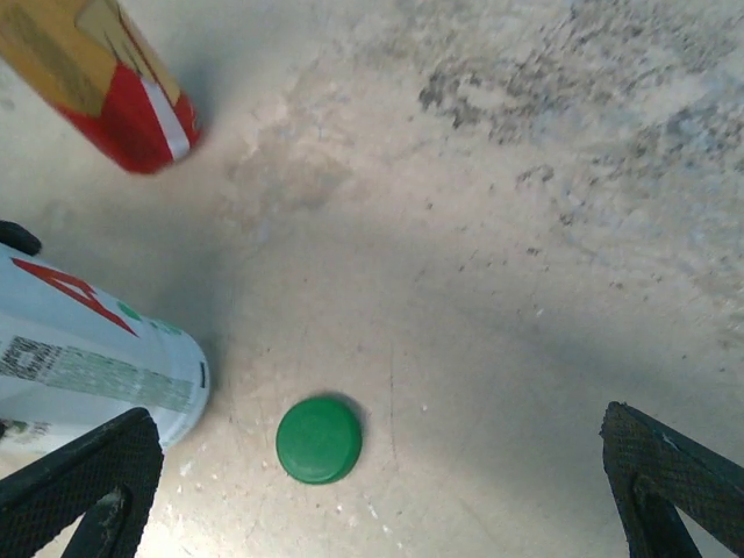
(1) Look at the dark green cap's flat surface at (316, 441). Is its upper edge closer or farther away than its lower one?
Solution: Farther away
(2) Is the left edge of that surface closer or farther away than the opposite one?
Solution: Farther away
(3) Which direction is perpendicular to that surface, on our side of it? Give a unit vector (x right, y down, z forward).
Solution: [-0.09, -0.49, -0.87]
